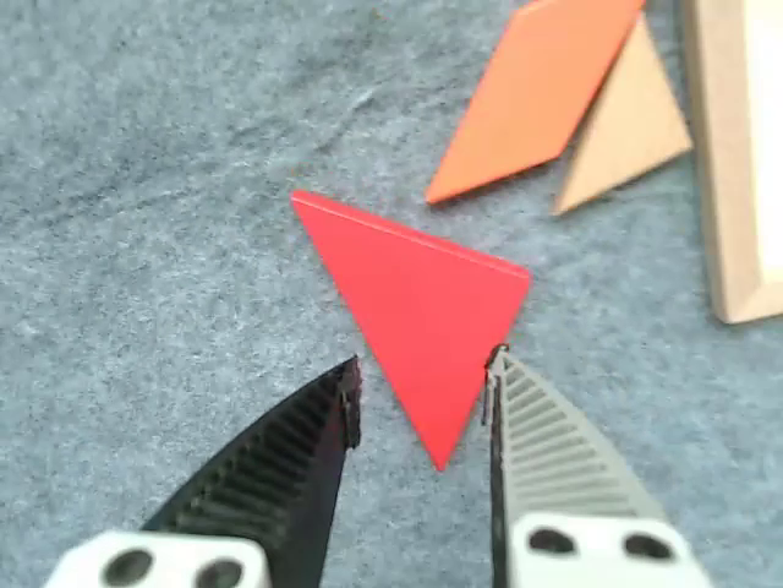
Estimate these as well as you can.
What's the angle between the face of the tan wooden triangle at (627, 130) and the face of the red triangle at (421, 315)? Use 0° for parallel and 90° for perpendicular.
2°.
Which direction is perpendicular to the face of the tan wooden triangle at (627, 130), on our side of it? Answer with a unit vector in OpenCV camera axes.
(-0.09, 0.35, -0.93)
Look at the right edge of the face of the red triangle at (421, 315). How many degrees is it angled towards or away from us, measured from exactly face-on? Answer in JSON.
{"direction": "towards", "degrees": 4}
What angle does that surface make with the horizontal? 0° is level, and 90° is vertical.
2°.
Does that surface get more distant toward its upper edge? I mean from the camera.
No.
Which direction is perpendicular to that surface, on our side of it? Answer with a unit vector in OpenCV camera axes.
(-0.12, 0.38, -0.92)
